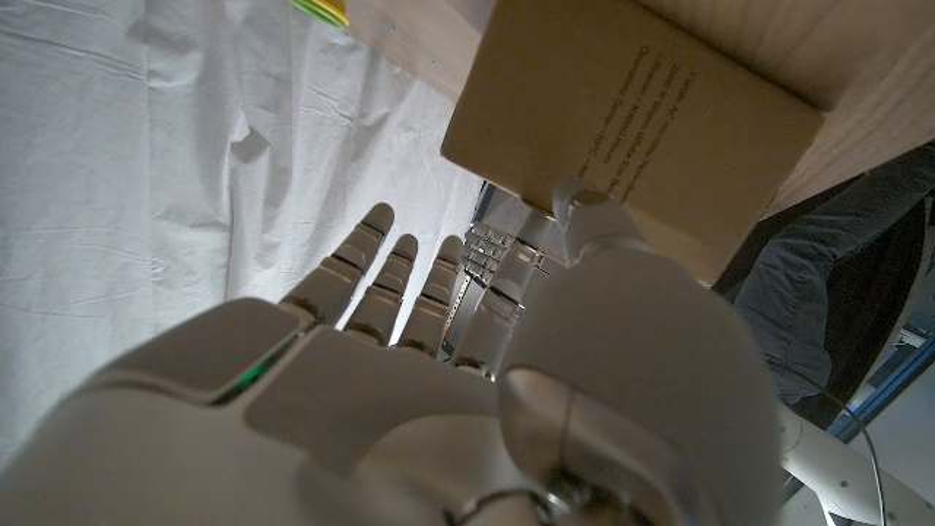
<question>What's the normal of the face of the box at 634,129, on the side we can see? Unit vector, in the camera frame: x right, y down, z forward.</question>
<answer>(-0.05, 0.26, -0.97)</answer>
